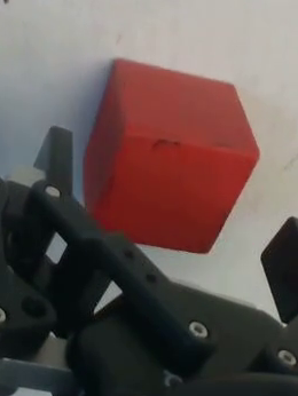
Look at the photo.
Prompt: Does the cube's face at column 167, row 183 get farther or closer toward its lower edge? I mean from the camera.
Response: farther

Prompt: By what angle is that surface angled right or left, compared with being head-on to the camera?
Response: 8 degrees right

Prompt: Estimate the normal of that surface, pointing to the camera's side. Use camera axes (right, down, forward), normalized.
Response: (0.08, 0.64, -0.76)

